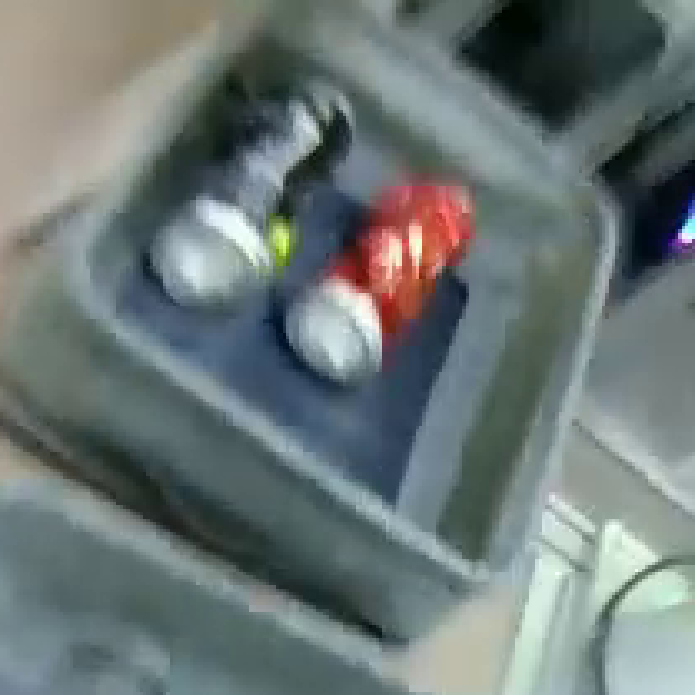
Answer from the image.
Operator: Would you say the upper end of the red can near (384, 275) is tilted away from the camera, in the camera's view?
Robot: yes
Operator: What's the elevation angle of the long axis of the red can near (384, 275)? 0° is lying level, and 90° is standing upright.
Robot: 14°
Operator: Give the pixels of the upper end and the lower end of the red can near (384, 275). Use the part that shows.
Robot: (461, 186) and (308, 365)
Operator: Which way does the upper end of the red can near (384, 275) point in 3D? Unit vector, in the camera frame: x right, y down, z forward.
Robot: (0.52, -0.66, 0.55)
